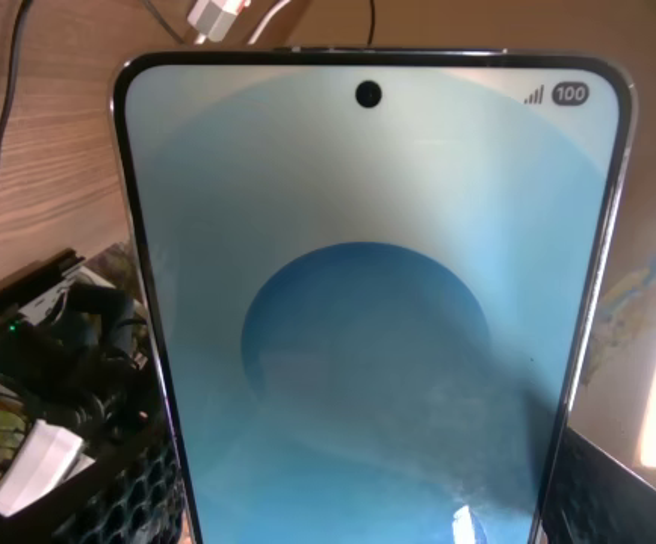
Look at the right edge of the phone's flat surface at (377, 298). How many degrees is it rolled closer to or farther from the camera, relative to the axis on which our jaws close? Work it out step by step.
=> Normal (right, down, forward): [-0.10, 0.38, -0.92]
Line between the fingertips: [1.00, 0.01, -0.08]
Result: Closer by 1°
